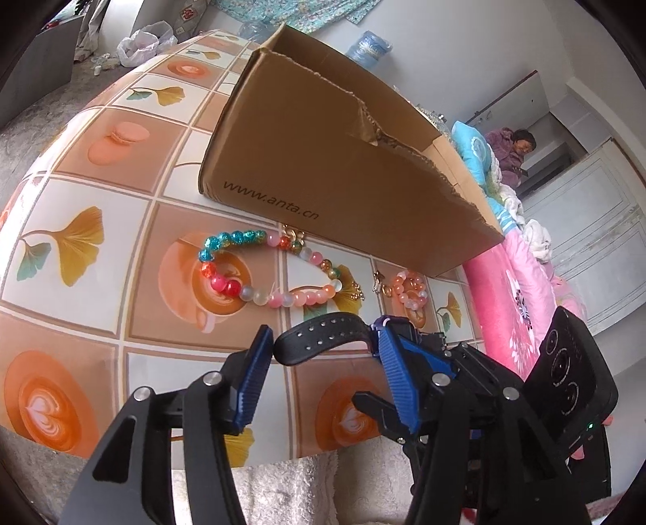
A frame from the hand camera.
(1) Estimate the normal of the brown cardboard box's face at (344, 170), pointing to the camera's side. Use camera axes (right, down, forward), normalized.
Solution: (0.04, 0.88, -0.48)
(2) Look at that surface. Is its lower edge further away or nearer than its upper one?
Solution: further away
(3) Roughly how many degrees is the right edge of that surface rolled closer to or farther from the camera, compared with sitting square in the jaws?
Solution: farther by 2 deg
